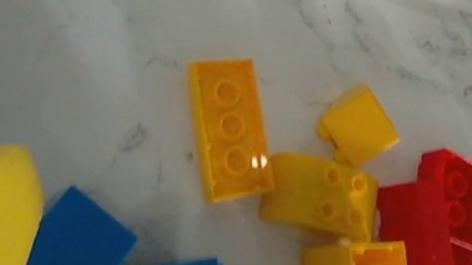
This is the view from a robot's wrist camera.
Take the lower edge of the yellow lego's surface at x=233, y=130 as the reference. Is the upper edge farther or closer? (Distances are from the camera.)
farther
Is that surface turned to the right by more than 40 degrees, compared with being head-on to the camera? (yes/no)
no
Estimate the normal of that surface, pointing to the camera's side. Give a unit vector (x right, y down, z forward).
(0.35, -0.16, -0.92)
